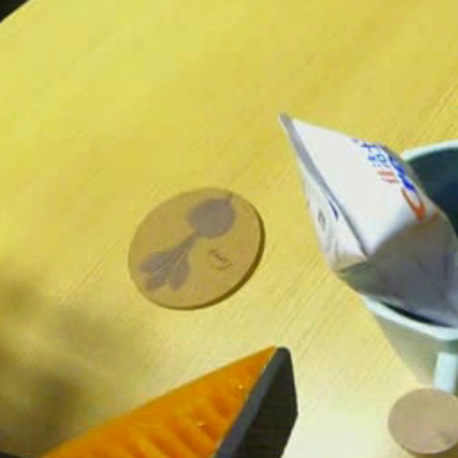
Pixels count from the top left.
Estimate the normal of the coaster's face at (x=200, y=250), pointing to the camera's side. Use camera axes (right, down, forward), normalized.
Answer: (-0.40, -0.49, -0.77)
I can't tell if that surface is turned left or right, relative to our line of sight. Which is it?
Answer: left
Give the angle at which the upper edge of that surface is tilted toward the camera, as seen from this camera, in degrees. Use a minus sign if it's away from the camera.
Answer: -31
